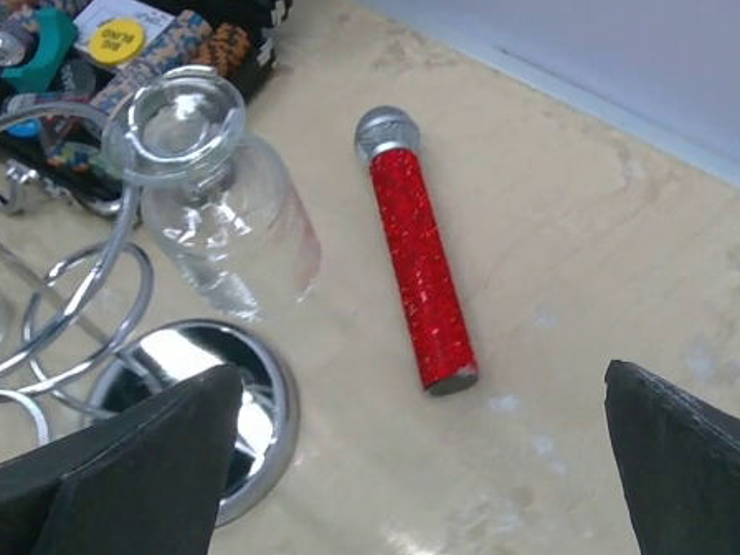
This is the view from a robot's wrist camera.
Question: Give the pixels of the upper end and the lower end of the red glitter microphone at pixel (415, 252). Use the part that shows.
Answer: (378, 107) and (451, 393)

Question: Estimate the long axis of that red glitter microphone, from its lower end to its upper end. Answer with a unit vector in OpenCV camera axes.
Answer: [-0.19, -0.87, 0.45]

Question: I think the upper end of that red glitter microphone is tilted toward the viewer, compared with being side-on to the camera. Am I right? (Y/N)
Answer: N

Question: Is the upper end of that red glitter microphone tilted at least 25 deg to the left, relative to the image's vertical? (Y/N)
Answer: N

